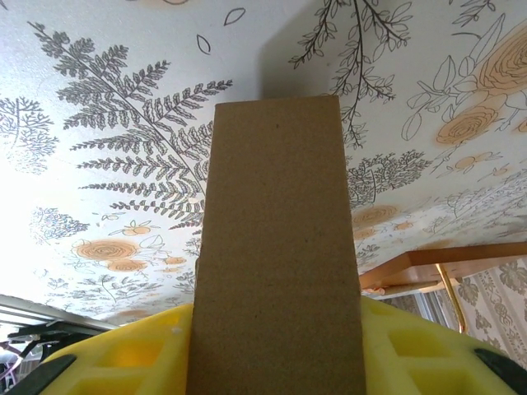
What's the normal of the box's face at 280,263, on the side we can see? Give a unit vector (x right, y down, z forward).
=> [-0.08, -0.34, -0.94]
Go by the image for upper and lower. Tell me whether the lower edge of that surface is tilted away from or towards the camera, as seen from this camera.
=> towards
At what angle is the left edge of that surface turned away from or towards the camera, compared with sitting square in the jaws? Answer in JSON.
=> {"direction": "away", "degrees": 3}
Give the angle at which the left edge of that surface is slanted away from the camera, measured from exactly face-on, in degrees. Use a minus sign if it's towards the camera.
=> 2
